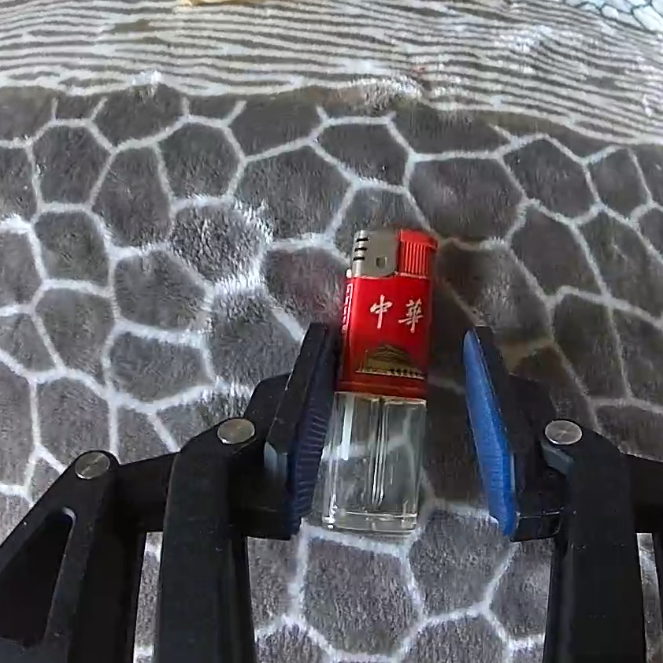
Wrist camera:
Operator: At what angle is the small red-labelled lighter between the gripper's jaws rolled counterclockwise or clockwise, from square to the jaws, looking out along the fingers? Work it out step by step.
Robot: Ends: upper [393, 227]; lower [367, 532]
Axis, lower to upper (right, down, forward): (0.11, -0.98, 0.14)
Fingers: (0.12, -0.48, 0.87)
Result: CW by 5 degrees
